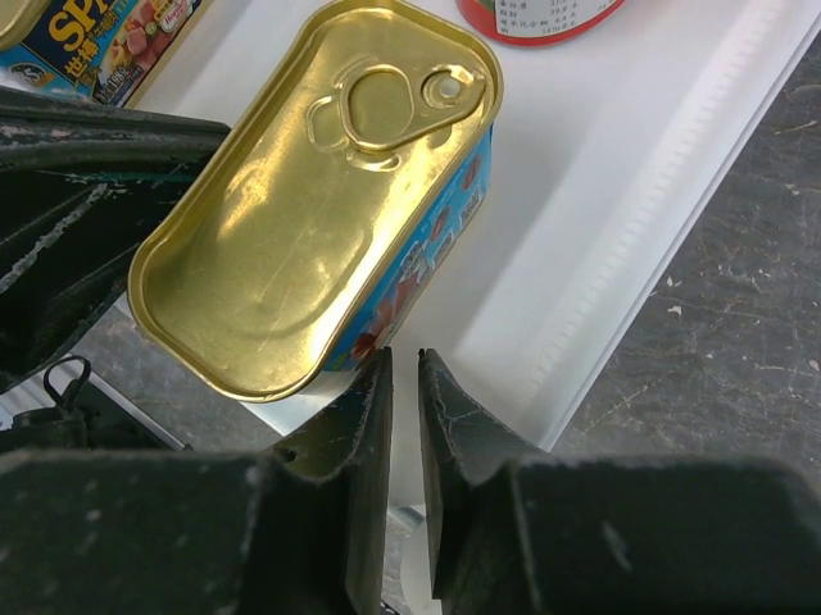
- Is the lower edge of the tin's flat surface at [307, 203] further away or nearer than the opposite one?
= Nearer
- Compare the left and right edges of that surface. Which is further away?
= Left
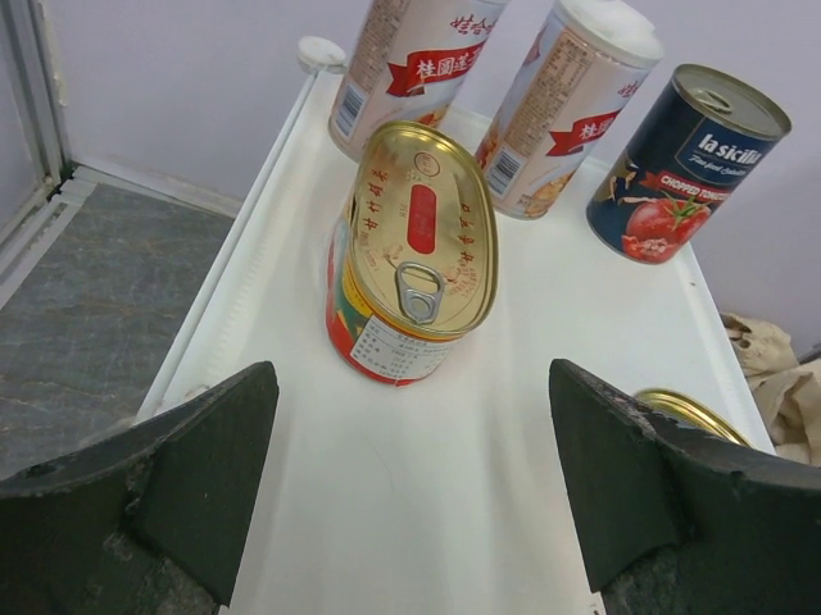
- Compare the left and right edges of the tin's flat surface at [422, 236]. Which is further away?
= Right
